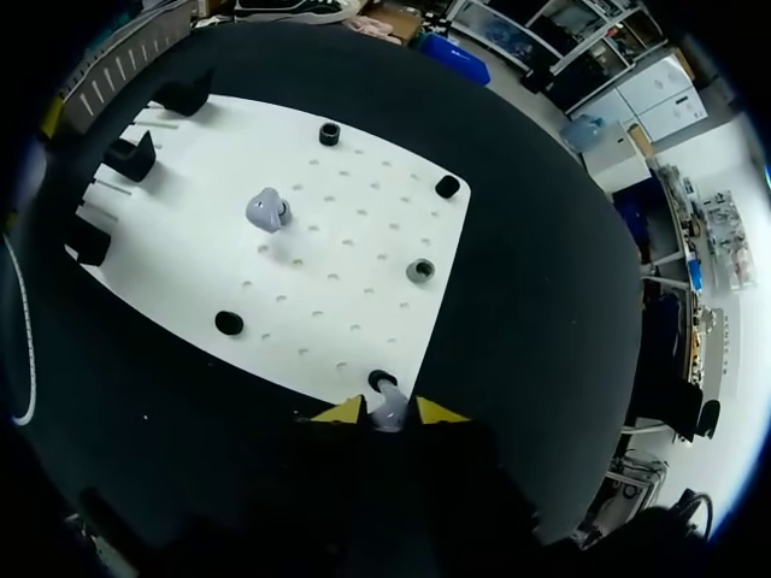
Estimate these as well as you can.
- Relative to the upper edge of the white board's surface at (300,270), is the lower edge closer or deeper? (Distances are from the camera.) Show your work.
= Normal (right, down, forward): [0.27, -0.15, -0.95]
Result: closer
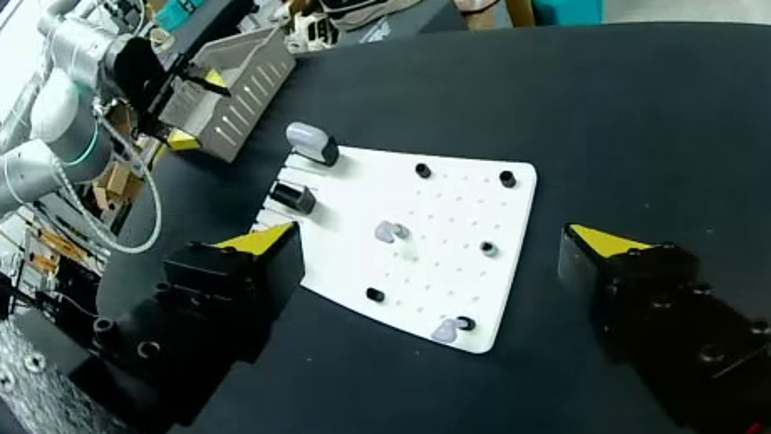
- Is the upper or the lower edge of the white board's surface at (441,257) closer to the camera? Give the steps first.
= Normal (right, down, forward): [-0.48, -0.39, -0.78]
Result: lower
